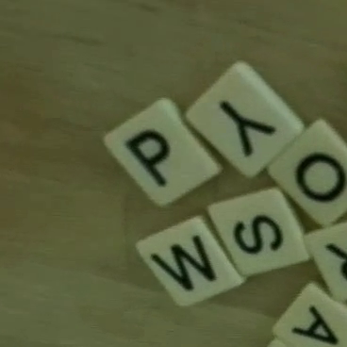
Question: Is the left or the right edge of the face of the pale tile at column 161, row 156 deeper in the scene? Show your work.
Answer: Normal (right, down, forward): (-0.48, 0.25, -0.84)
Result: The left edge

